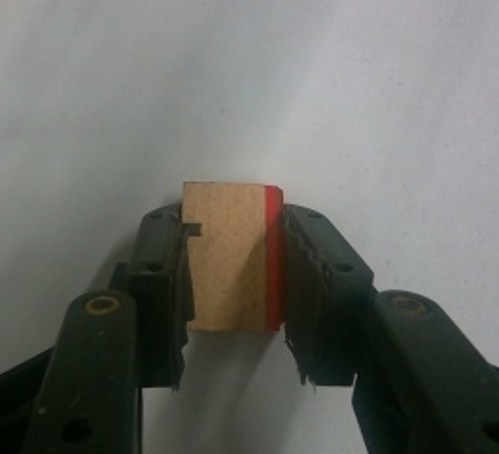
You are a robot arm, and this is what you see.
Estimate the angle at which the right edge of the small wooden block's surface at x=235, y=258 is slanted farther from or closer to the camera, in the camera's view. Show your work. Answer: Normal (right, down, forward): x=0.12, y=-0.16, z=-0.98
Result: Farther from the camera by 5 degrees.
